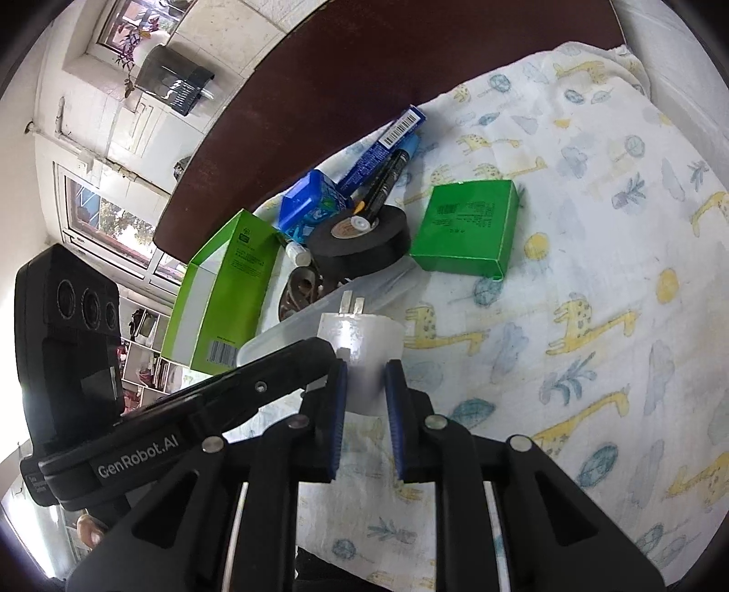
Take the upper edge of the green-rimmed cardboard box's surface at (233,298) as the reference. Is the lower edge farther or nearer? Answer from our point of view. nearer
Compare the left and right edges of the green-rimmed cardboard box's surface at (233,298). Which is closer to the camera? left
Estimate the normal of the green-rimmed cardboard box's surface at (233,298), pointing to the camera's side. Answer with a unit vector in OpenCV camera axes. [0.76, -0.14, -0.63]
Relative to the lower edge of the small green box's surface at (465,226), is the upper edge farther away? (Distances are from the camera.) yep
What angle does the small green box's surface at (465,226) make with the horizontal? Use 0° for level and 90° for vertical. 1°
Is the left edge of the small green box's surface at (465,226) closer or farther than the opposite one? farther
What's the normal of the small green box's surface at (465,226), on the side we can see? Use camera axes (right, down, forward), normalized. [-0.62, -0.37, -0.69]
